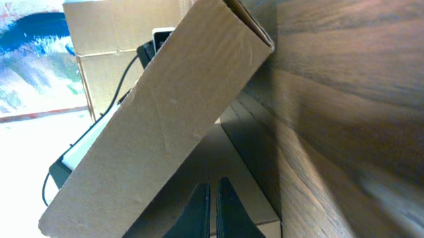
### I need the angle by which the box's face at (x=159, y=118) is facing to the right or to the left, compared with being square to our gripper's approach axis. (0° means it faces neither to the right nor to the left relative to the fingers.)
9° right.

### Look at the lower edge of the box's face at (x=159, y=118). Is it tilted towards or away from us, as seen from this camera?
Away.

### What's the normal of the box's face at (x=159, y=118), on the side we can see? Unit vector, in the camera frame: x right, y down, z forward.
x=0.17, y=0.31, z=-0.94

